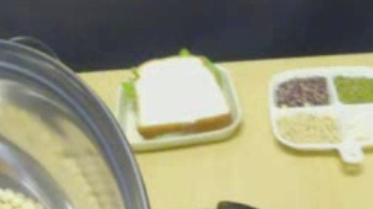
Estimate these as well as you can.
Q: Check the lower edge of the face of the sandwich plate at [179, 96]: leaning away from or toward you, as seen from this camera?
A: toward me
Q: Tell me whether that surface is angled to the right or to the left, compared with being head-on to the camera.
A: to the left
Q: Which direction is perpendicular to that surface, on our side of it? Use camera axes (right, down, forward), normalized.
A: x=-0.10, y=-0.75, z=-0.65
